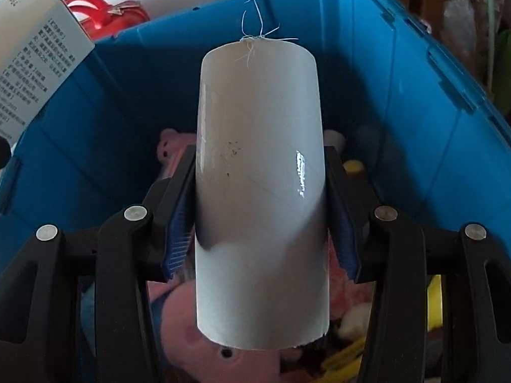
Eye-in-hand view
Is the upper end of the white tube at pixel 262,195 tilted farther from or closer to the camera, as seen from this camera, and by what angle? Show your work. Ends: upper 260,38; lower 264,349
Axis, lower to upper (right, down, forward): x=-0.01, y=-1.00, z=0.02
Result: 1 degree farther from the camera.
